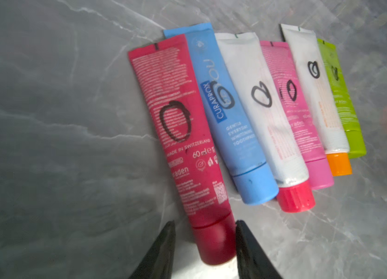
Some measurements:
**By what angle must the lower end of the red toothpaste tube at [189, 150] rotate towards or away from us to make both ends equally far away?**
Turn it away from us by 9°

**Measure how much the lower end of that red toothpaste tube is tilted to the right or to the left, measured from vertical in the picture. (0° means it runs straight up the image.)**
Right by 18°

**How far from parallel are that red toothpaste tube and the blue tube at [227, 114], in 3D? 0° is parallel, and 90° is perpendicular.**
3°

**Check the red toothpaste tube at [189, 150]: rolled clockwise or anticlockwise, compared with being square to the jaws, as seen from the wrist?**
Anticlockwise

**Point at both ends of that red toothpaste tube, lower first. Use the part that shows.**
[225, 262] and [153, 41]

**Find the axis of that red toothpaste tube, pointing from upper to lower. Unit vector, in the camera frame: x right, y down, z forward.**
(0.33, 0.93, -0.16)

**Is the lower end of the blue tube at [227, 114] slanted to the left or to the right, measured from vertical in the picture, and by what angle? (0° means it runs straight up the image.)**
Right by 22°

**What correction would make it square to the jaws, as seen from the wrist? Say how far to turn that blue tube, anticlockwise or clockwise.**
Turn it clockwise by 26°

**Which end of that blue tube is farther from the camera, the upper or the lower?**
Upper

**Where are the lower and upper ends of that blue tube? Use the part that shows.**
[262, 203] and [187, 15]

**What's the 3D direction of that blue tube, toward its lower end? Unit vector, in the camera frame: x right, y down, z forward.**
(0.34, 0.92, -0.21)

